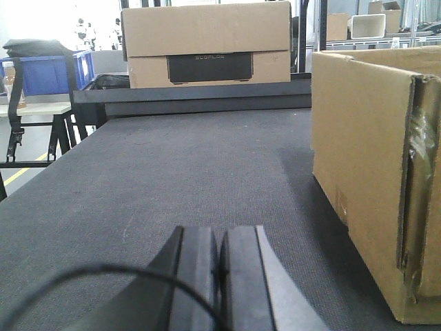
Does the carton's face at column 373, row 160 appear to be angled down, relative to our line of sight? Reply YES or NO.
YES
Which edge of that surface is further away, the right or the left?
left
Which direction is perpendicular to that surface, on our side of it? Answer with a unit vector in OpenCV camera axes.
(-0.99, 0.09, 0.07)
